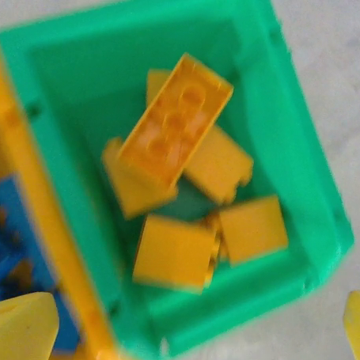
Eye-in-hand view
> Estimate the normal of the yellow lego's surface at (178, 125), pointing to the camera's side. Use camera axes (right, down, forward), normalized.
[0.15, 0.00, -0.99]
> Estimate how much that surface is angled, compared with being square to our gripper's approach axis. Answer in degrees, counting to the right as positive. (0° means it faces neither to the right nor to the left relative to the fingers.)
13
